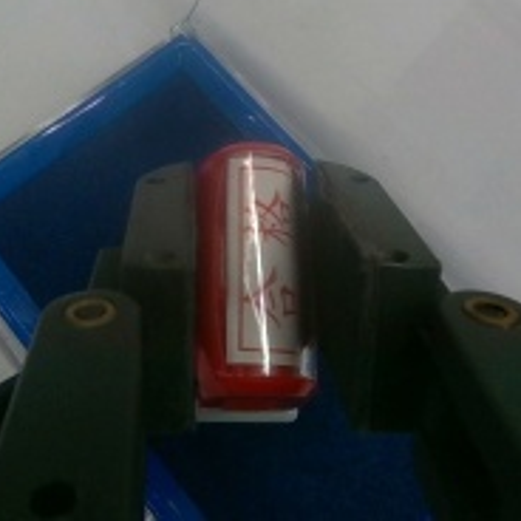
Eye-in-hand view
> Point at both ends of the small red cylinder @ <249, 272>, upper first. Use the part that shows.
<249, 143> and <248, 409>
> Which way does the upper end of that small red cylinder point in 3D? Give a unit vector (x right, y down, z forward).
(0.00, -0.95, 0.31)
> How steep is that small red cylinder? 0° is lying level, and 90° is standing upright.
4 deg
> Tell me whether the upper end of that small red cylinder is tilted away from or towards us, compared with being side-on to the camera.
Away
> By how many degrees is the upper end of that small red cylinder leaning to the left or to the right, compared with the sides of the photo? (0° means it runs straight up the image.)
0 deg
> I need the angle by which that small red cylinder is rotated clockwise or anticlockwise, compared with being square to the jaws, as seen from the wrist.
Clockwise by 3 deg
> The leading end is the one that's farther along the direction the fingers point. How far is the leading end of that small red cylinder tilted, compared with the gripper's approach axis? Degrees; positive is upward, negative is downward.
47
